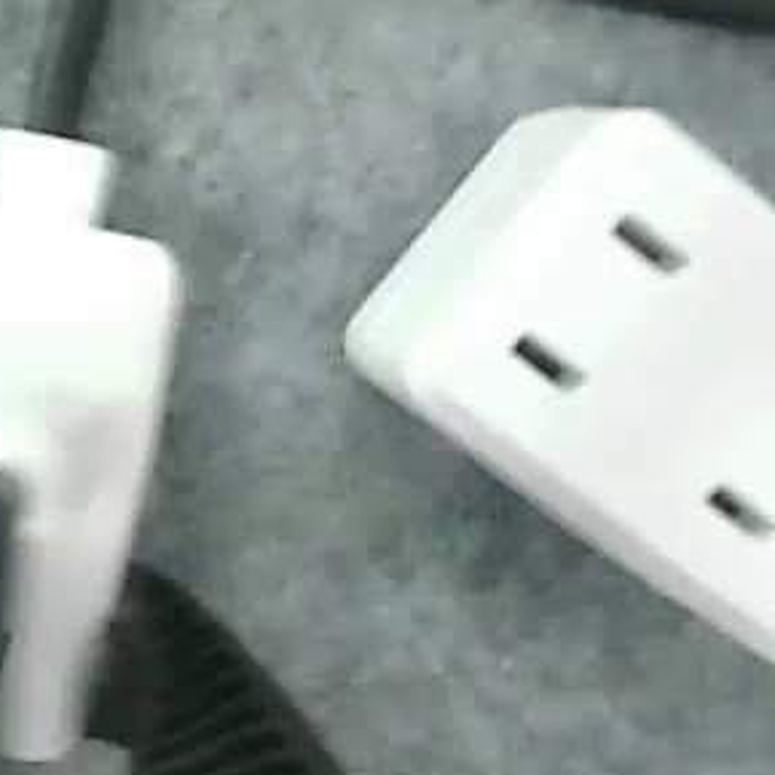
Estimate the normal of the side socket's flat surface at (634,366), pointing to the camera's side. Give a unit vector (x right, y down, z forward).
x=0.27, y=0.16, z=-0.95
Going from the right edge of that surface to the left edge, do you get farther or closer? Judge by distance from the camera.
Closer
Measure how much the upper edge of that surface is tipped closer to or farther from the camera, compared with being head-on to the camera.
10 deg closer
